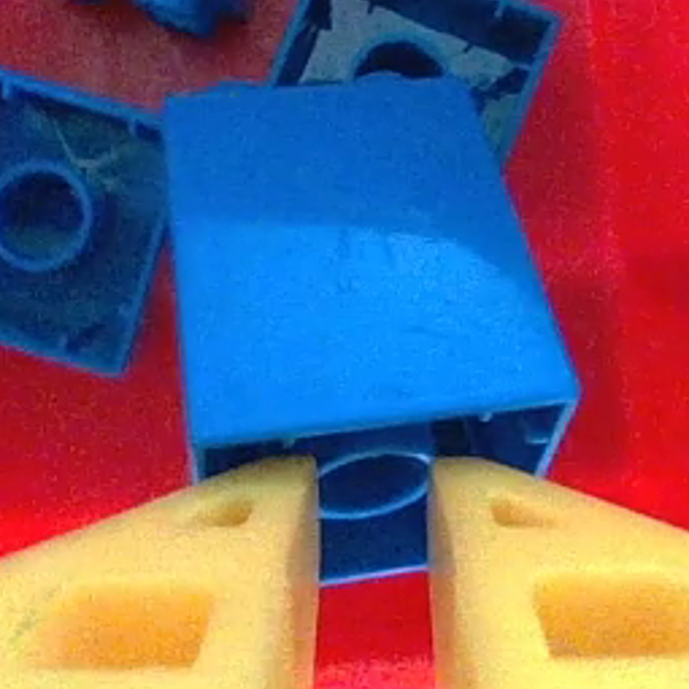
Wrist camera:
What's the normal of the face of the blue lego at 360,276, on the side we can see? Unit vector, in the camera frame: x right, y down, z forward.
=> [-0.01, -0.58, -0.81]
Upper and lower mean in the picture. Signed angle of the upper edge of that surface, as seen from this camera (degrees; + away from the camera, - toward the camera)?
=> 39
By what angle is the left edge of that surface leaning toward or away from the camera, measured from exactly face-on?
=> 0 degrees.
